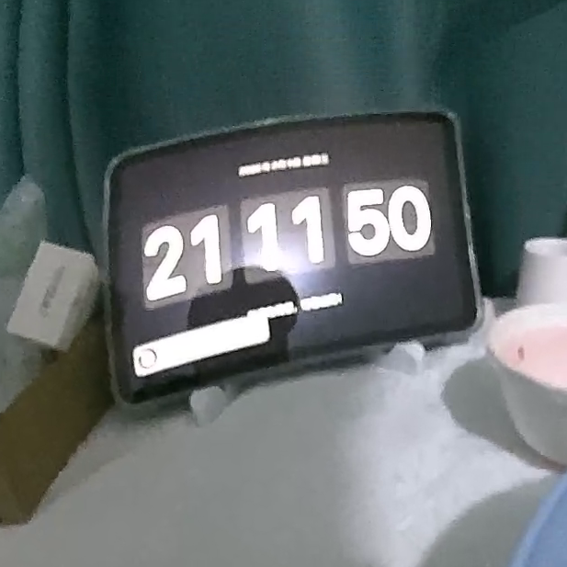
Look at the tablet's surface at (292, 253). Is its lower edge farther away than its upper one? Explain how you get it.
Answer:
Normal (right, down, forward): [0.02, -0.25, -0.97]
Result: no
